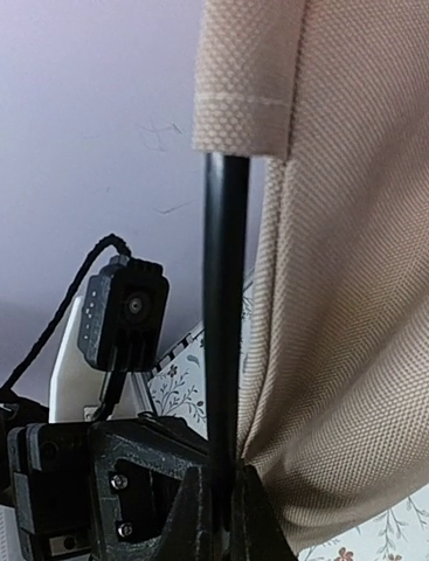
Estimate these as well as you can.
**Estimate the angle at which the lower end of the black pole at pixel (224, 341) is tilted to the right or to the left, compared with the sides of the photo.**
1 deg left.

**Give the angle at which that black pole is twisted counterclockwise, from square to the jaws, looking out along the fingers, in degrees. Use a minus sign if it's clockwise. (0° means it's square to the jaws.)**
-1

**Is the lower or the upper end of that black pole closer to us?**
Upper.

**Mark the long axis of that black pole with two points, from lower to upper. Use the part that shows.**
(221, 529) and (225, 153)

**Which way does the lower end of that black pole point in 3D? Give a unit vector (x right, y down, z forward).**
[0.00, 0.90, 0.43]

